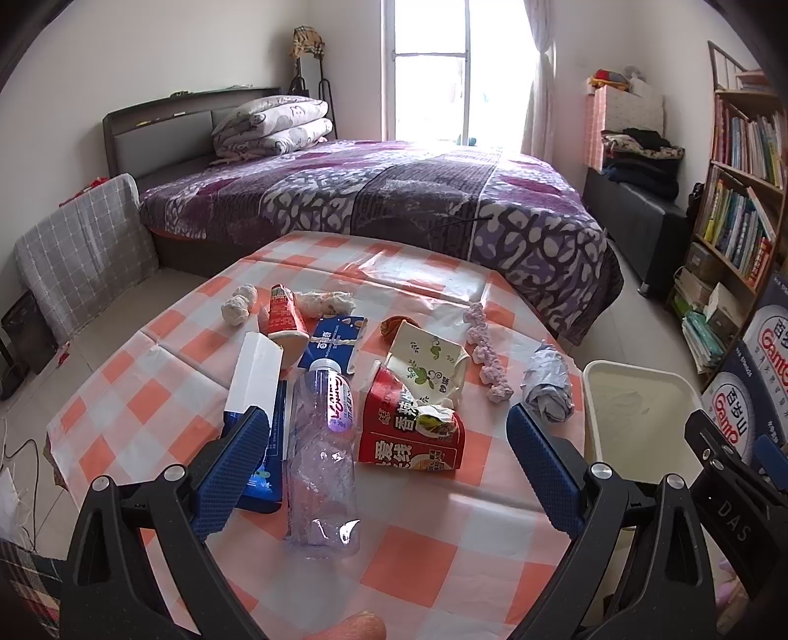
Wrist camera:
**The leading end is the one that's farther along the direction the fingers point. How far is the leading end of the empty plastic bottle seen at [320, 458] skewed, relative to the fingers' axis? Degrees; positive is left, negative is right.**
9

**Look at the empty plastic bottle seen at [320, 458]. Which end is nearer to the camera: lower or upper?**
the lower end

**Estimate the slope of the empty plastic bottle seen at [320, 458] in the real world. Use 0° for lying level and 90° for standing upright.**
2°

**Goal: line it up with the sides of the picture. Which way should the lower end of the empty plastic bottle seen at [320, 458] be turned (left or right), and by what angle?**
turn it 2° left

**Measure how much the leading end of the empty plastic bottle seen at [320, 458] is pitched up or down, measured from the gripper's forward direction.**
27° up

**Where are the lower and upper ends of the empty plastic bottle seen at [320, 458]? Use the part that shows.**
[326, 554] and [320, 359]

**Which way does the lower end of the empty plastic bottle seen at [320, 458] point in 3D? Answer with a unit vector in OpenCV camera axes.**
x=0.15, y=0.65, z=-0.74

